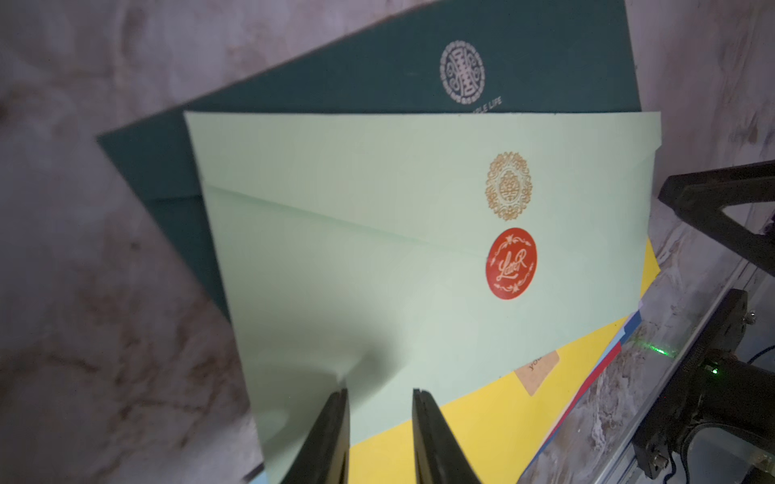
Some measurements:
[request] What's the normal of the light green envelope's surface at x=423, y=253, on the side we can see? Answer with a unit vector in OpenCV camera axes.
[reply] x=0.43, y=0.11, z=-0.90
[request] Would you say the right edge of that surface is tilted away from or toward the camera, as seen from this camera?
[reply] away
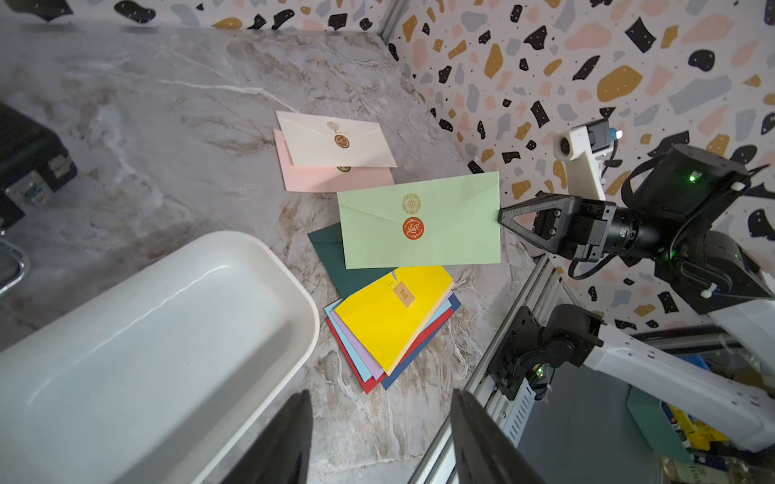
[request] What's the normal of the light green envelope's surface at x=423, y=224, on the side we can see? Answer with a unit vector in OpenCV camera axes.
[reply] x=-0.08, y=0.15, z=-0.99
